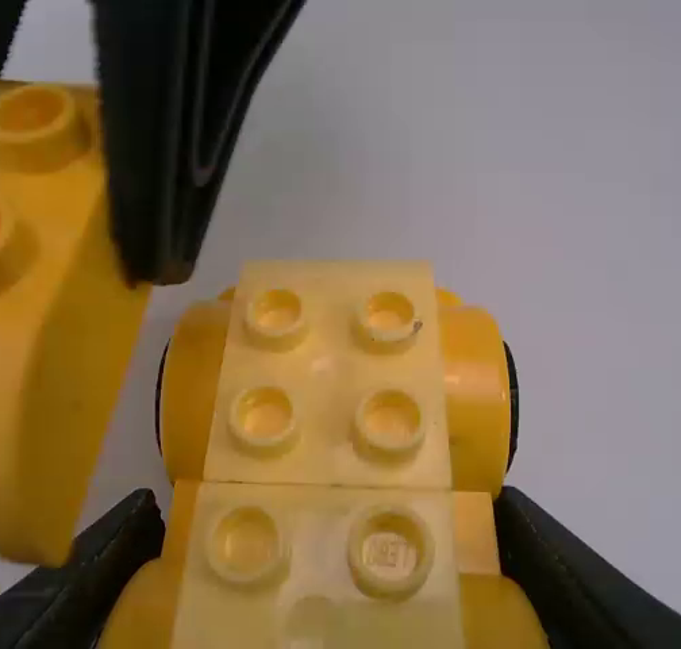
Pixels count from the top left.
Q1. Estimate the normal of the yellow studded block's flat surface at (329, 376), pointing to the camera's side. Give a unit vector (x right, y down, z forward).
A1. x=-0.01, y=-0.51, z=-0.86

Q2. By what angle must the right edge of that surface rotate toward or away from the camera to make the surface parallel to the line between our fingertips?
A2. Turn it away from the camera by 2 degrees

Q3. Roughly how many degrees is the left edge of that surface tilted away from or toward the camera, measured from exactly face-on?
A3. Away from the camera by 2 degrees

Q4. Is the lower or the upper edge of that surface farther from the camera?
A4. The upper edge

